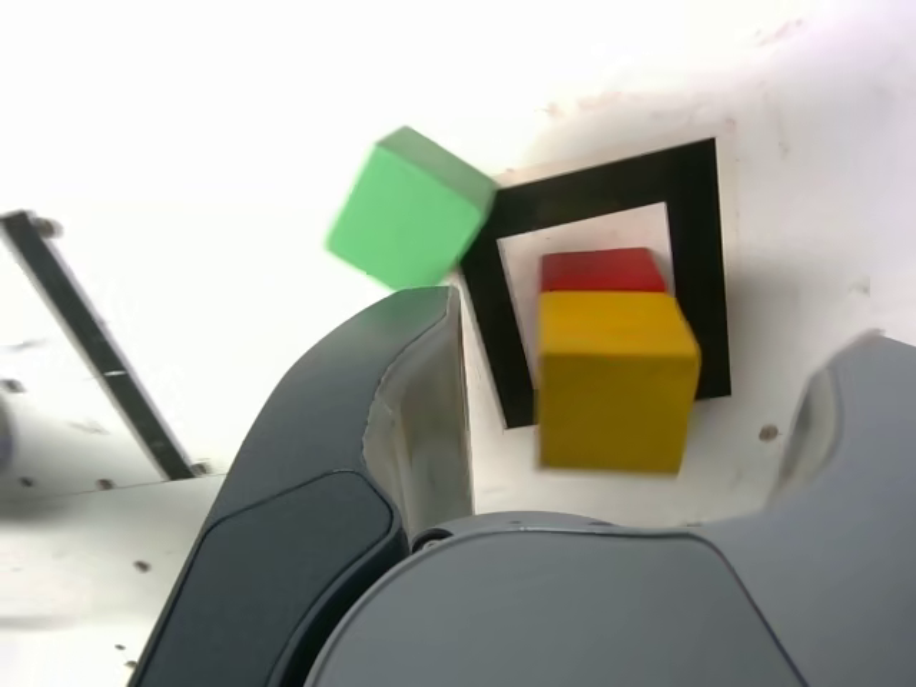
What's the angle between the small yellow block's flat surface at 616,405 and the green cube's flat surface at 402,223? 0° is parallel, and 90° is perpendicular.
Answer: 2°
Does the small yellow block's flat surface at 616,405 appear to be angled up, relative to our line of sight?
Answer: No
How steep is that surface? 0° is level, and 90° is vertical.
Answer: 2°
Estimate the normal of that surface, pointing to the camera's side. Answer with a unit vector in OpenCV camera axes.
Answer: (-0.12, 0.44, -0.89)
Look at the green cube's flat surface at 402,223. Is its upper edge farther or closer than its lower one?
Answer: Closer
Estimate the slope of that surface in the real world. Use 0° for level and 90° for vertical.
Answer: 2°
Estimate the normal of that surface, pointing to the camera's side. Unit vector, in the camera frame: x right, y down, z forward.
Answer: (-0.10, 0.47, -0.88)
